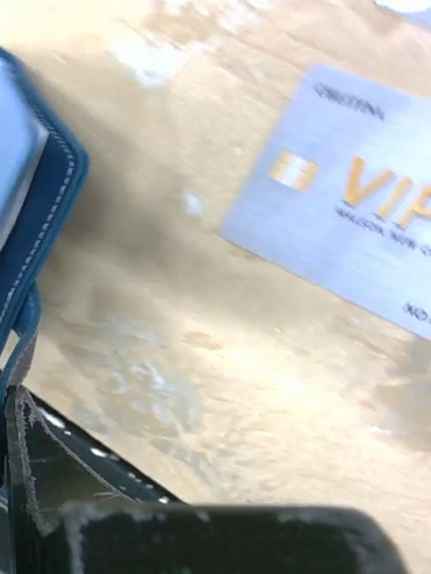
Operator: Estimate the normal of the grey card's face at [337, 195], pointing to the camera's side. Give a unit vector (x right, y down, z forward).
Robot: (-0.21, 0.30, -0.93)
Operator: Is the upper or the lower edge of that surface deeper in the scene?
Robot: the lower edge
